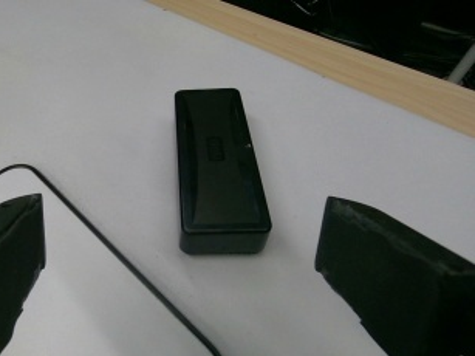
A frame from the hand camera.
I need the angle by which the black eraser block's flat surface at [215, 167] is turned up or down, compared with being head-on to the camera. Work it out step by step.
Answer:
Normal (right, down, forward): x=0.16, y=-0.62, z=-0.77
Result: 40 degrees up.
